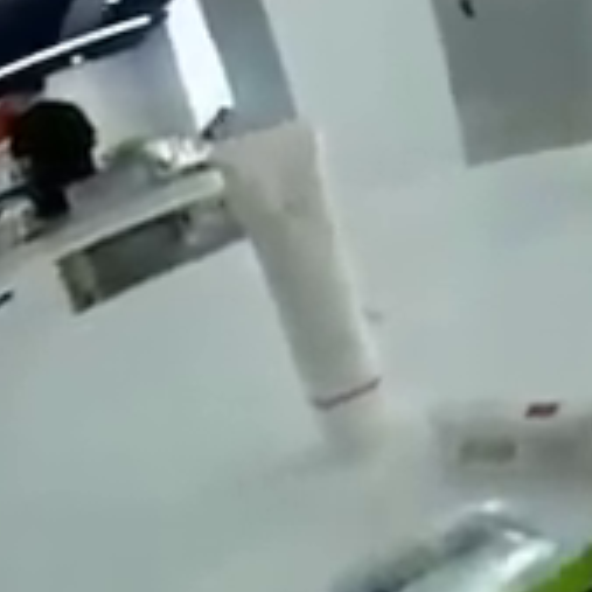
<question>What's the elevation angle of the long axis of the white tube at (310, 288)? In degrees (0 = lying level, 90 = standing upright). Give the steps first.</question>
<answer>Ends: upper (257, 132); lower (363, 446)
Axis, lower to upper (right, down, forward): [-0.32, -0.92, -0.23]
Up: [-0.29, -0.92, -0.25]
Result: 88°.</answer>
